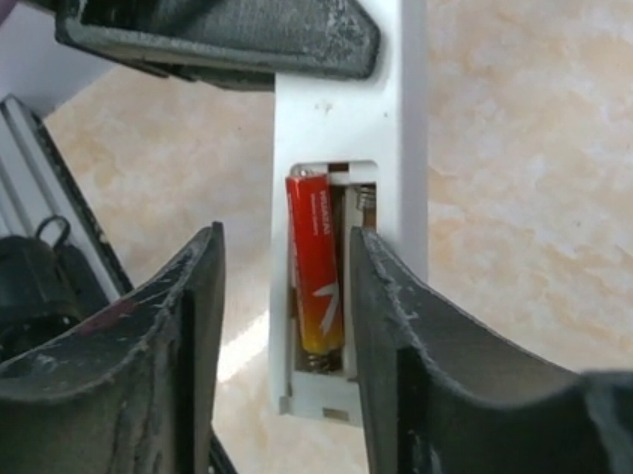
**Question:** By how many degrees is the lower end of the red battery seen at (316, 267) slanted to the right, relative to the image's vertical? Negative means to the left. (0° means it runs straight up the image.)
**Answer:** 5

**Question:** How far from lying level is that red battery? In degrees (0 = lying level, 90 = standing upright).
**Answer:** 28 deg

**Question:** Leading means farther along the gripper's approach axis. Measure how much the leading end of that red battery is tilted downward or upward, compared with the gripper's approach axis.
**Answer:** Up by 39 deg

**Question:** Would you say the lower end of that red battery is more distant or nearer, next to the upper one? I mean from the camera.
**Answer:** More distant

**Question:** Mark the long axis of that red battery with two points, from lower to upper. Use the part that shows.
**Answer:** (325, 370) and (307, 170)

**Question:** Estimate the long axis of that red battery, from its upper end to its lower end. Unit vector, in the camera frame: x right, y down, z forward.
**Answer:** x=0.09, y=0.99, z=0.11

